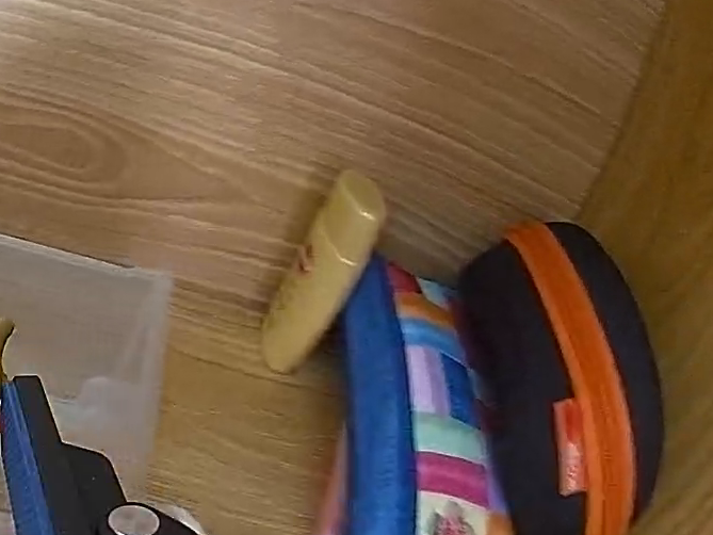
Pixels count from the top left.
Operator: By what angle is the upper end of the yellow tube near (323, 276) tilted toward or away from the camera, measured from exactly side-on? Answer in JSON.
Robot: {"direction": "toward", "degrees": 32}
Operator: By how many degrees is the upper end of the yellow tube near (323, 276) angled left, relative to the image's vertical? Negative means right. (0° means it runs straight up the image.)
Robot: -28
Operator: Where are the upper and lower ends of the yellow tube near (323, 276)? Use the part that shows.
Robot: (371, 178) and (268, 370)
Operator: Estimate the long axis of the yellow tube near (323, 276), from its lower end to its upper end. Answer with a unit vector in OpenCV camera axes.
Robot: x=0.45, y=-0.75, z=-0.48
